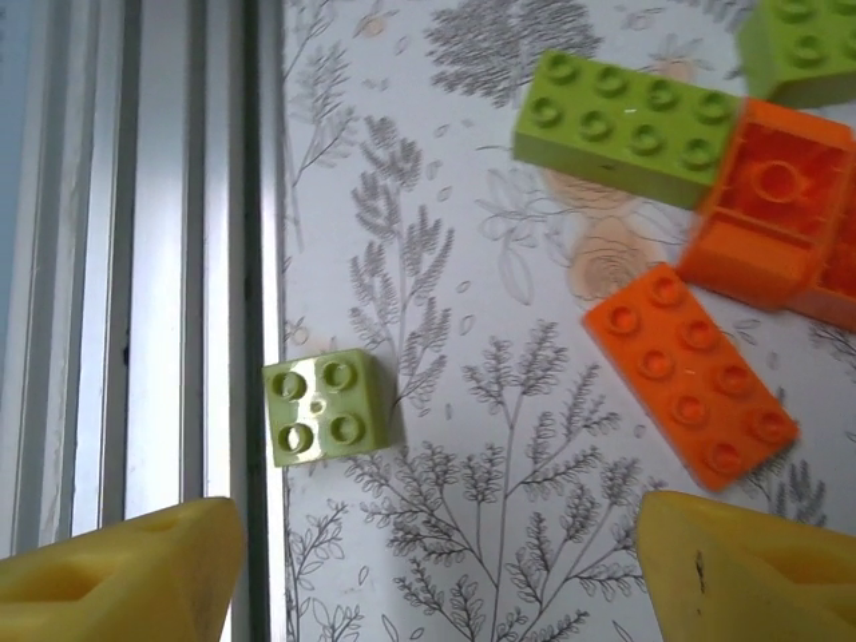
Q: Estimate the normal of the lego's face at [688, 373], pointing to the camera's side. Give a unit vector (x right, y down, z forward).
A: (-0.09, -0.19, -0.98)
